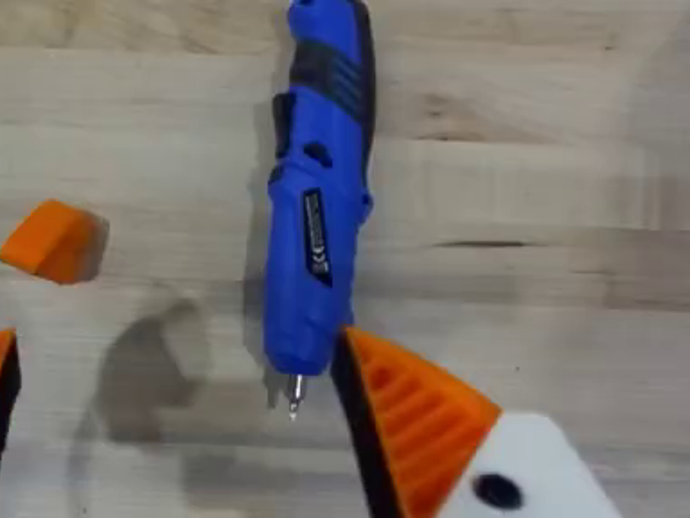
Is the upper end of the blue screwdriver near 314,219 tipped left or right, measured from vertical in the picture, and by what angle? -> Right by 6 deg.
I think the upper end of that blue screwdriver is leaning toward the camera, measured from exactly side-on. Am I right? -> No.
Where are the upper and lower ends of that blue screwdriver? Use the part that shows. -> 337,0 and 293,418
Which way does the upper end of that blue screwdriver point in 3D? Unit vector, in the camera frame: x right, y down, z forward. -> (0.09, -0.98, 0.17)
